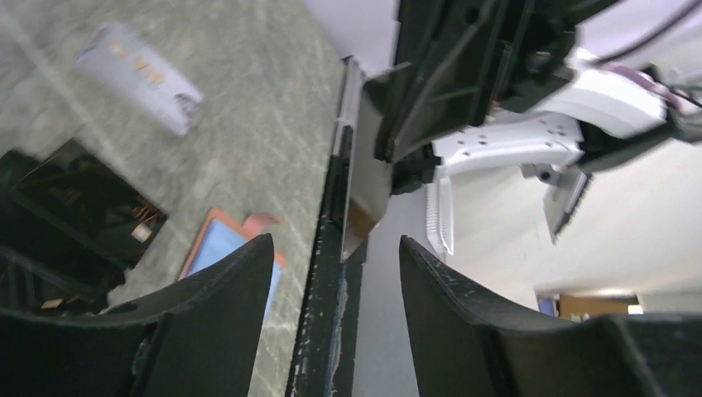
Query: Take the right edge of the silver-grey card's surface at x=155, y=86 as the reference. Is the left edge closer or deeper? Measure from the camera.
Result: closer
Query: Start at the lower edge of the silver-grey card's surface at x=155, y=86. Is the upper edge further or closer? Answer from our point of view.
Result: further
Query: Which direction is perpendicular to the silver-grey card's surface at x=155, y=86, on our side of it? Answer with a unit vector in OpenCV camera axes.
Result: x=0.85, y=-0.21, z=-0.48
